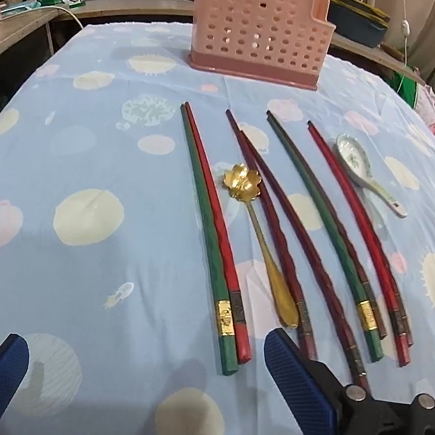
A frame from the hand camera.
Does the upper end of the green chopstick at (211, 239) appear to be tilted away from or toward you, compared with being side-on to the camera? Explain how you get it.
Ends: upper (181, 104); lower (230, 375)
Axis, lower to upper (right, down, forward): x=-0.17, y=-0.78, z=0.61
Result: Away.
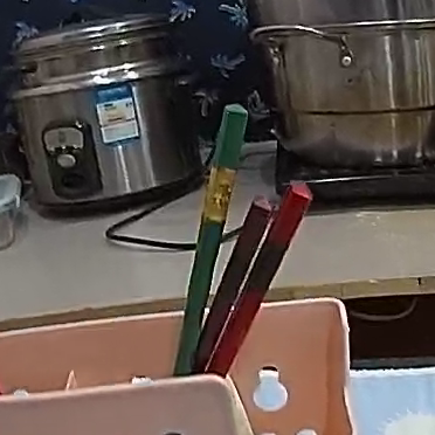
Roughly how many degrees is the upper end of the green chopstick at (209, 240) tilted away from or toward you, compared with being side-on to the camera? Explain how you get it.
Ends: upper (237, 104); lower (181, 376)
Axis, lower to upper (right, down, forward): x=0.19, y=-0.93, z=-0.32
Result: Toward by 21 degrees.
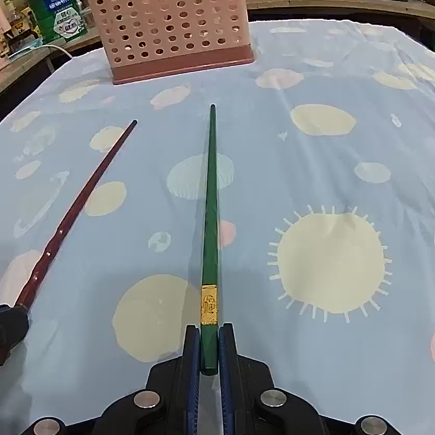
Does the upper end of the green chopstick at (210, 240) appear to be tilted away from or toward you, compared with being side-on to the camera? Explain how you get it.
Ends: upper (212, 104); lower (208, 375)
Axis, lower to upper (right, down, forward): x=0.00, y=-0.67, z=0.75
Result: Away.
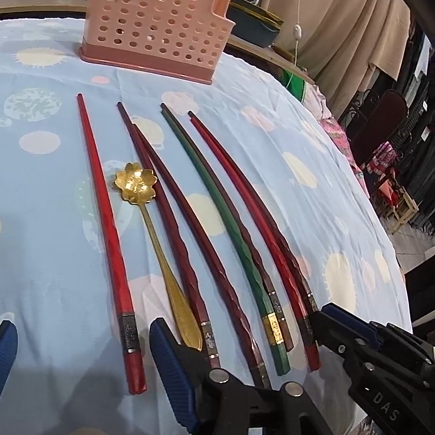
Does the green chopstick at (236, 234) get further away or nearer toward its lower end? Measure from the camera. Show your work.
Ends: lower (283, 375); upper (161, 105)
Axis, upper to lower (right, down, forward): x=0.40, y=0.81, z=-0.43
Result: Nearer.
